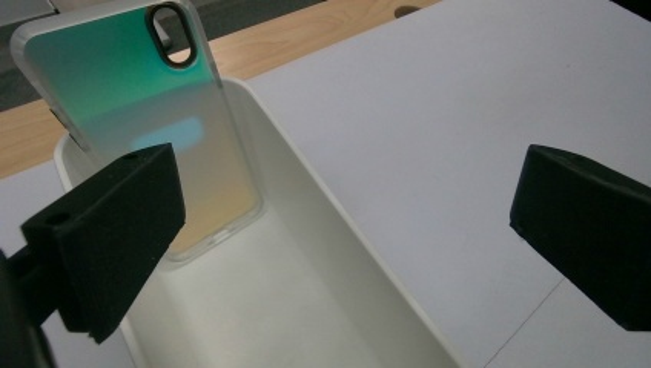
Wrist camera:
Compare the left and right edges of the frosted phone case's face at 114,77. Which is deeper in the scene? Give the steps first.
Normal (right, down, forward): (0.62, 0.55, -0.56)
Result: right
